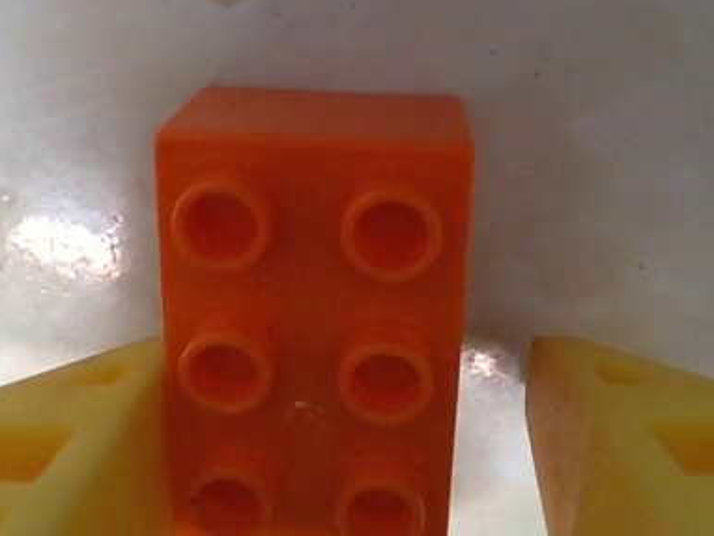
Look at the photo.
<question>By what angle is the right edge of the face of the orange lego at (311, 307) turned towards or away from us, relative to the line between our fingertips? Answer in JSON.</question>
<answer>{"direction": "towards", "degrees": 3}</answer>
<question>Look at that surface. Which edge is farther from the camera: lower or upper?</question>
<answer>Lower</answer>
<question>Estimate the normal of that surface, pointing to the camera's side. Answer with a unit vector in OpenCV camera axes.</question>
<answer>[-0.05, 0.46, -0.89]</answer>
